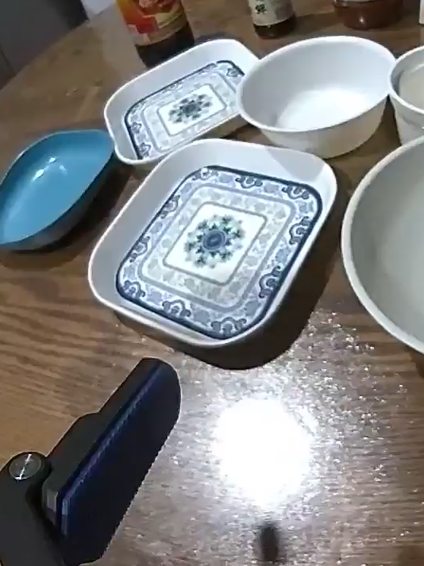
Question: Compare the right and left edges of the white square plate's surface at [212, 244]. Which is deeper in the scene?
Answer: left

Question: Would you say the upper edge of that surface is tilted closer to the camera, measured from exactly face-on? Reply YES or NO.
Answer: NO

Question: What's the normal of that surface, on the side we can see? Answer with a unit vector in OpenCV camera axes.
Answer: (-0.37, -0.53, -0.76)

